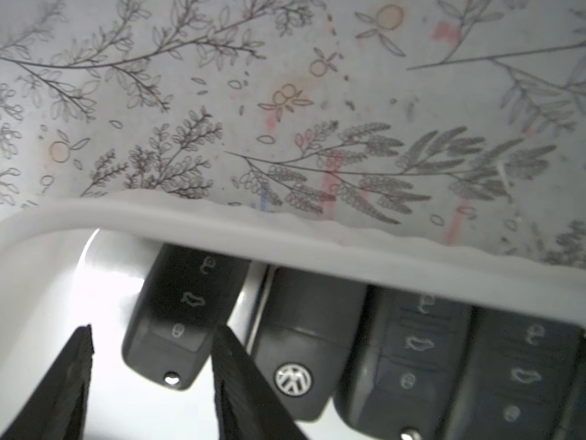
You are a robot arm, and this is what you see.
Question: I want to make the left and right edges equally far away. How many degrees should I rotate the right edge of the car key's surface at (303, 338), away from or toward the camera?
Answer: Turn it toward the camera by 19°

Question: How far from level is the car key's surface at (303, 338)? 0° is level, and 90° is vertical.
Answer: 3°

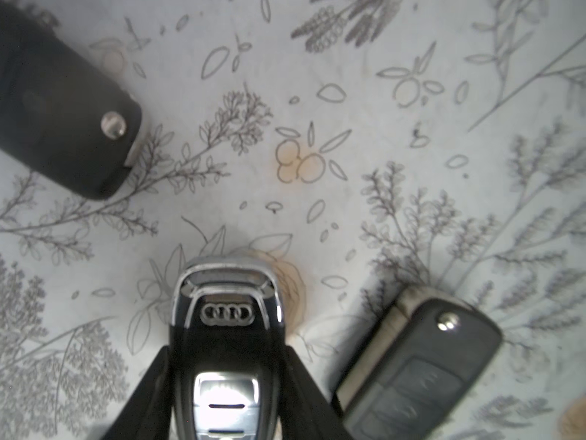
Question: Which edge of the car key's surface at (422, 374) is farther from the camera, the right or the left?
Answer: Right

